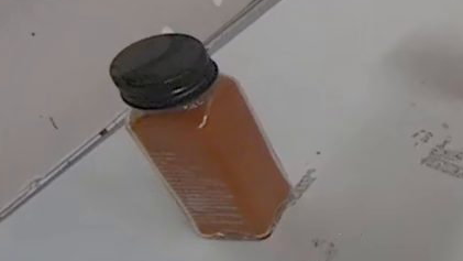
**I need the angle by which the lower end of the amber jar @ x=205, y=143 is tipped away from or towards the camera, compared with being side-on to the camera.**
Away by 32°.

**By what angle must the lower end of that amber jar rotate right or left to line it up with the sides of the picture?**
Turn it left by 28°.

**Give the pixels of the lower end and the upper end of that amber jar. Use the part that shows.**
x=258, y=241 and x=148, y=36

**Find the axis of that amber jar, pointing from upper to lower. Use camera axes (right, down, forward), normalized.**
[0.33, 0.79, 0.52]

